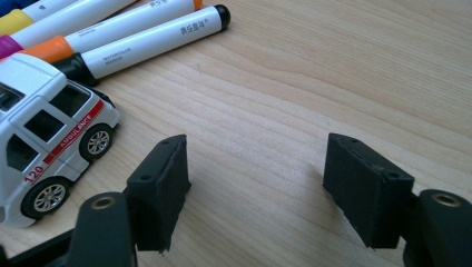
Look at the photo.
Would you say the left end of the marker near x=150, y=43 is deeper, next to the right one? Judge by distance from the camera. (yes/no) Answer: no
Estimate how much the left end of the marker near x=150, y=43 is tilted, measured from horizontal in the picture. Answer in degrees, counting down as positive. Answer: 21
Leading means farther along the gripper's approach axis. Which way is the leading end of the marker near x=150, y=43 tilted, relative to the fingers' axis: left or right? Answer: right
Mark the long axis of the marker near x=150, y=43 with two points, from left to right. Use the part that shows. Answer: x=61, y=77 and x=229, y=13
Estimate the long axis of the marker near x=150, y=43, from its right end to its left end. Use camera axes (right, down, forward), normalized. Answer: x=-0.83, y=0.47, z=-0.30
